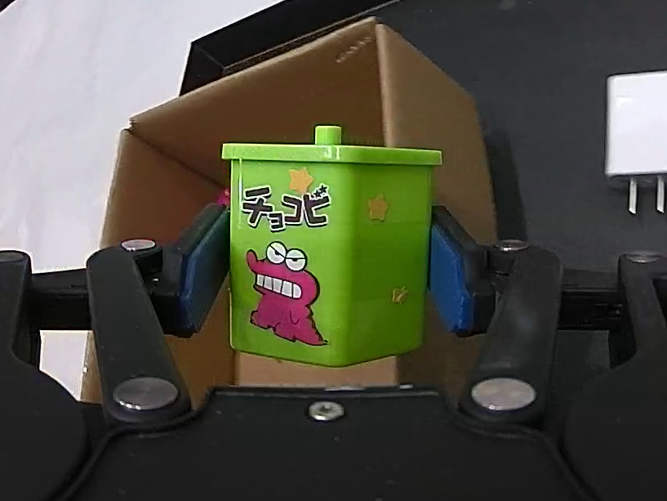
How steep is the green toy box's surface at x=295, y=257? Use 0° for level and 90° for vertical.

22 deg

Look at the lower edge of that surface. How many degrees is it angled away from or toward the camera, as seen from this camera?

9 deg away

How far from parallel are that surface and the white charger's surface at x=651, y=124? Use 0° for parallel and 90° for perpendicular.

21 deg

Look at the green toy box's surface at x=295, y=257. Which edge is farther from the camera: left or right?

left

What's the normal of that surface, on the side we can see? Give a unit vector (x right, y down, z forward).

[-0.48, 0.13, -0.87]

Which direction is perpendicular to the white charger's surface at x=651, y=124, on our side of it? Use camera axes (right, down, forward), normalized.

[-0.53, -0.22, -0.82]

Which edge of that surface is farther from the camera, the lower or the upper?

upper

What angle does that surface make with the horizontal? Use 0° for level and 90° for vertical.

2 deg

